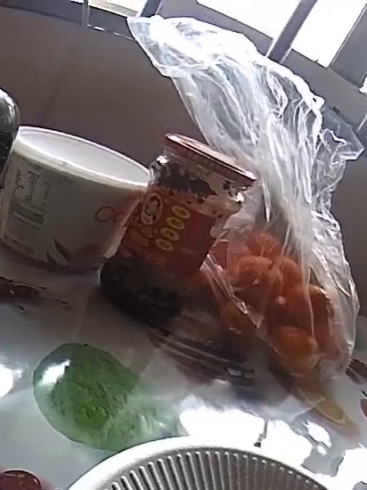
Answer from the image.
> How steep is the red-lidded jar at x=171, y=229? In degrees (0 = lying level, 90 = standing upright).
87 deg
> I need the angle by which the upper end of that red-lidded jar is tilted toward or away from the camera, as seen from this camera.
16 deg toward
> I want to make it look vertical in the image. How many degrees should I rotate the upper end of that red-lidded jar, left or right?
Turn it 24 deg left
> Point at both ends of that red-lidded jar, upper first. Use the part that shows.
x=208, y=145 and x=133, y=314
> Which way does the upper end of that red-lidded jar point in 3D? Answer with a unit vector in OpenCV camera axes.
x=0.40, y=-0.87, z=-0.29
